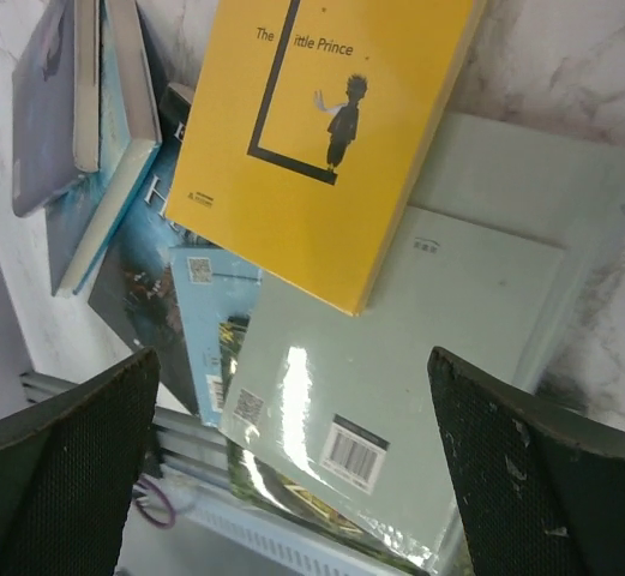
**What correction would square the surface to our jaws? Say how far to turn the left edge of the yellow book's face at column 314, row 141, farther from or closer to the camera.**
turn it 34 deg closer to the camera

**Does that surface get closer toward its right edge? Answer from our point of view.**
yes

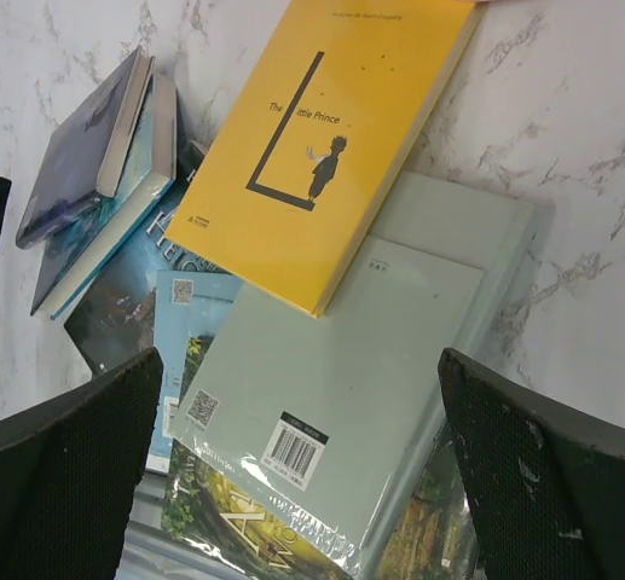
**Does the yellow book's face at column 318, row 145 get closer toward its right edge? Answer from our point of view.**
yes

